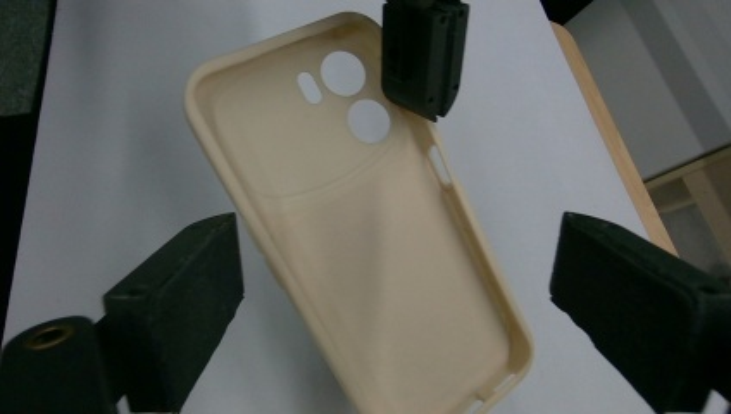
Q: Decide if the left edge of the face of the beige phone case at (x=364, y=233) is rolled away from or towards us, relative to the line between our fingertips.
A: Towards.
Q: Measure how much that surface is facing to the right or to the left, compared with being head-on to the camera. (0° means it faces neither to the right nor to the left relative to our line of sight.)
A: Right by 21 deg.
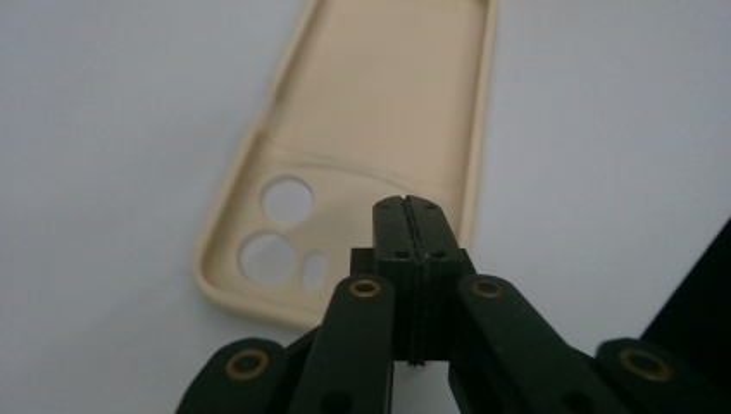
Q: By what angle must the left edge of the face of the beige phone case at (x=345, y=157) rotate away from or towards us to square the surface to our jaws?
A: Turn it away from us by 4 deg.
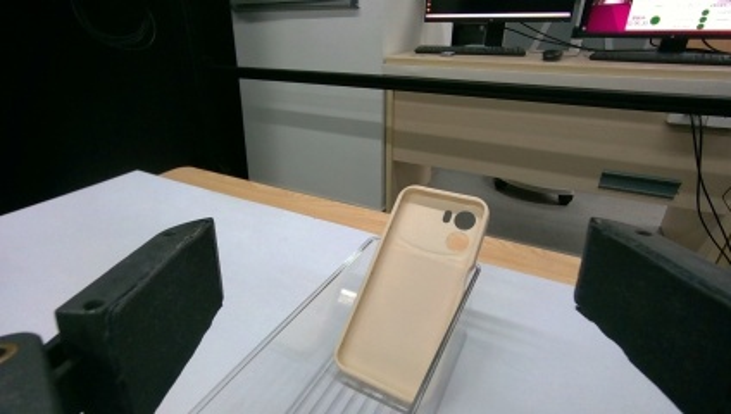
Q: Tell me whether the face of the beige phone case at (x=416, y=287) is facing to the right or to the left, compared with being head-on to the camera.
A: Left.
